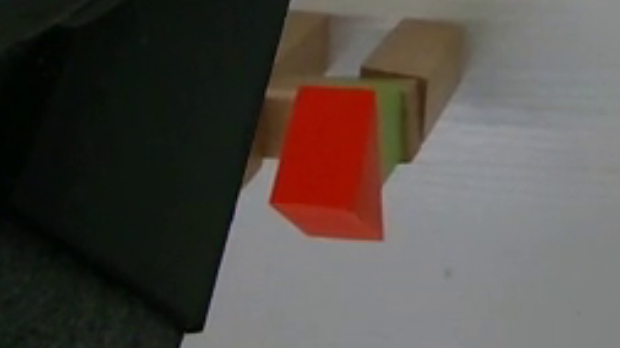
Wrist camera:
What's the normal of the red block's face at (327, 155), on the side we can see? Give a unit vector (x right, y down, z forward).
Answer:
x=-0.37, y=-0.28, z=-0.89
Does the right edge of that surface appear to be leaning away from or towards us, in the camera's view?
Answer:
Towards.
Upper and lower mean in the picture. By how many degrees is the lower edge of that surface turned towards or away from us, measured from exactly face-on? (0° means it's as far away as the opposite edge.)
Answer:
Towards by 19°.
